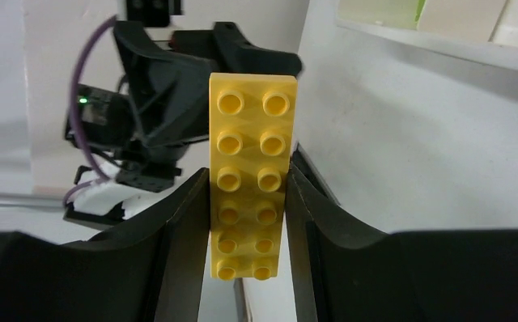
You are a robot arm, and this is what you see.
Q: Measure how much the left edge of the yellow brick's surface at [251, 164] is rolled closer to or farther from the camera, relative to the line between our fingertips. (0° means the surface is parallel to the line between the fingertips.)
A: 4° closer to the camera
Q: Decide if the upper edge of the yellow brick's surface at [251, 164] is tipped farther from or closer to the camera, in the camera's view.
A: closer to the camera
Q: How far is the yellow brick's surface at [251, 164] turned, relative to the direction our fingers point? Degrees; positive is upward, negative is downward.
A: 29
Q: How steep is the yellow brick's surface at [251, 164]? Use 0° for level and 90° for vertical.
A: 83°
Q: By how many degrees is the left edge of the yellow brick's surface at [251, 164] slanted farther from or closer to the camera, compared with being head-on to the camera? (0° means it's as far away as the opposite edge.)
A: 2° closer to the camera
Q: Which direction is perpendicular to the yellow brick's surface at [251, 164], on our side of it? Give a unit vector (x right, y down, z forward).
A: [0.06, 0.44, -0.90]
